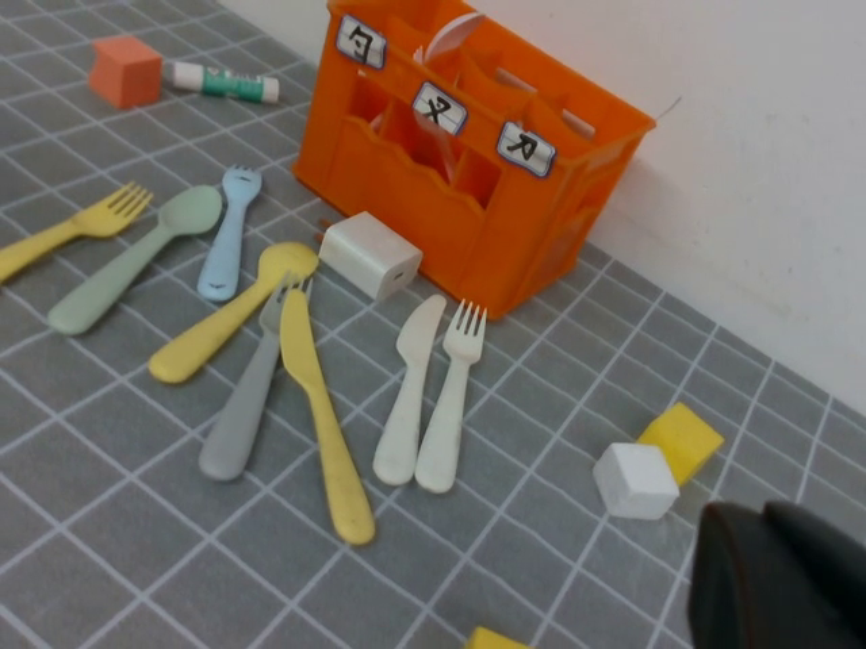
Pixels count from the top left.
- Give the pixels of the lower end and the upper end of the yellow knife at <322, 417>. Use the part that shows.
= <361, 544> and <282, 292>
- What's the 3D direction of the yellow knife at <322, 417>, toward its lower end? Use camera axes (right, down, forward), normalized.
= [0.32, 0.69, -0.65]
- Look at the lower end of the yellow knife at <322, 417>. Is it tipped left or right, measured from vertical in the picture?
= Right
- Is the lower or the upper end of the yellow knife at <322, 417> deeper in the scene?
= The upper end
